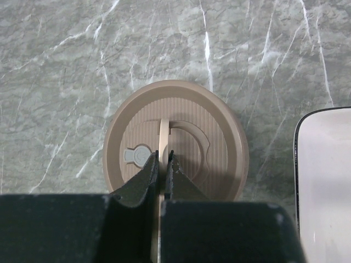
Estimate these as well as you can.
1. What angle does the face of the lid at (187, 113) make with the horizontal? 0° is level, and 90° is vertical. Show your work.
Normal (right, down, forward): (-0.12, -0.13, -0.98)
Up: (-0.25, -0.08, -0.96)
Result: 8 degrees
